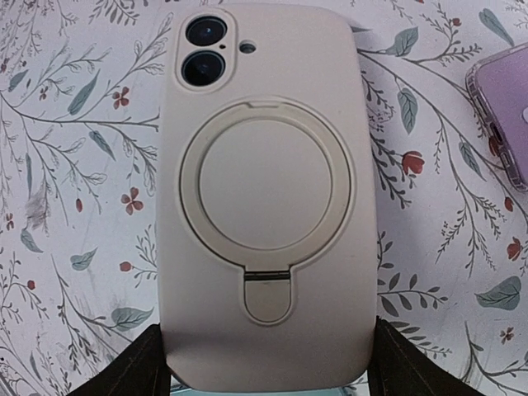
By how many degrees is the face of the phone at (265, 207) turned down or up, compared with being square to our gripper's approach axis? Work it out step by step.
Normal (right, down, forward): x=0.01, y=-0.12, z=-0.99
Fingers: x=0.00, y=-0.43, z=0.90
Result: 32° up.
